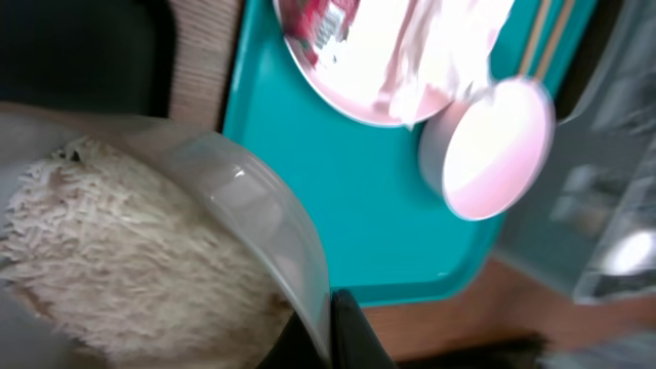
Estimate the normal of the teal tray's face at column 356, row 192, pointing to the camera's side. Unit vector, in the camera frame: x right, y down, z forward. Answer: x=0.41, y=0.35, z=-0.84
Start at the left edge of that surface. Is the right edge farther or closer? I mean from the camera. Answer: Farther
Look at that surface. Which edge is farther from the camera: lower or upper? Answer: The lower edge
